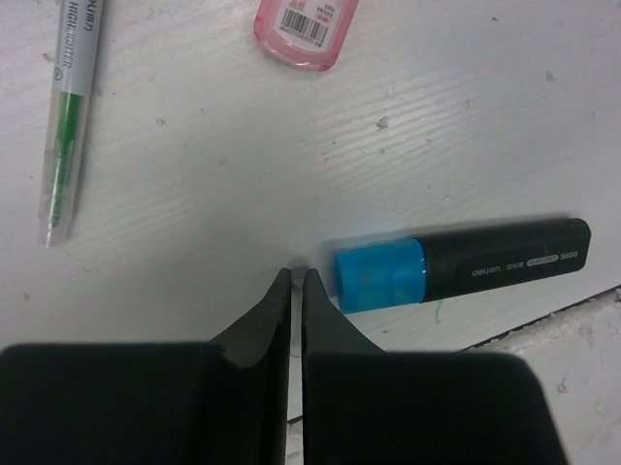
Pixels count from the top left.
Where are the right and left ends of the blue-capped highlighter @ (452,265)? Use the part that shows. (592,240) and (336,287)
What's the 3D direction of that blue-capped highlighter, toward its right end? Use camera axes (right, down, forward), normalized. [0.98, -0.16, 0.10]
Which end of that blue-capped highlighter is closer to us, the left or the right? Left.
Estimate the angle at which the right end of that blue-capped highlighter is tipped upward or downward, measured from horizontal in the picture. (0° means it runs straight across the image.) 10° up.
